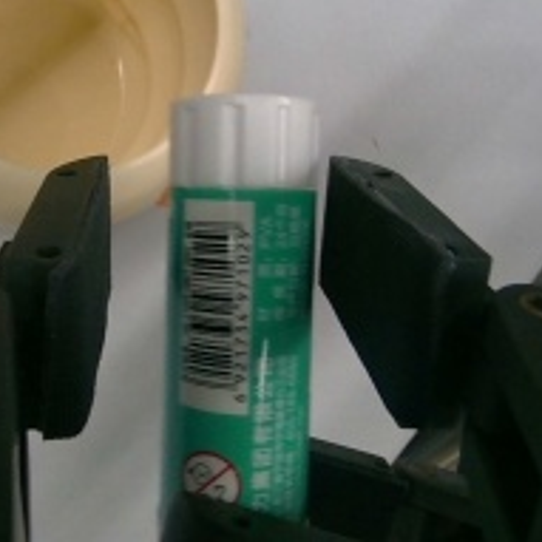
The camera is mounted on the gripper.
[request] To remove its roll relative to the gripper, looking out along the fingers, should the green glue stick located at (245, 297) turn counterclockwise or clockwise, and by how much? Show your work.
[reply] Ends: upper (254, 95); lower (235, 518)
Axis, lower to upper (right, down, forward): [0.05, -0.99, -0.12]
Fingers: [-0.14, -0.40, 0.90]
Result: turn it counterclockwise by 2 deg
